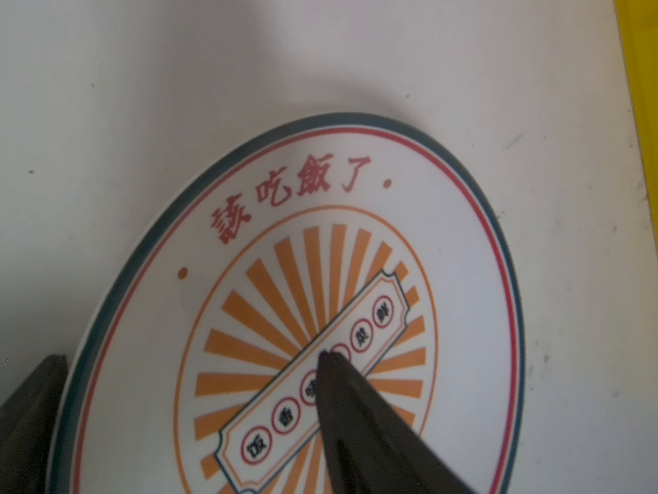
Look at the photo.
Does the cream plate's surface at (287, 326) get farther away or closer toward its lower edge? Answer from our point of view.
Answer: Farther away
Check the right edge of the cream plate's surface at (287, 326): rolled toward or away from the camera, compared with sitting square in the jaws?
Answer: Away
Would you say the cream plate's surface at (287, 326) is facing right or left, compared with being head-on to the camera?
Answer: Right
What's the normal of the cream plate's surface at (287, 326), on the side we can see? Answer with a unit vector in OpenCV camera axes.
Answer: x=0.68, y=0.19, z=-0.71
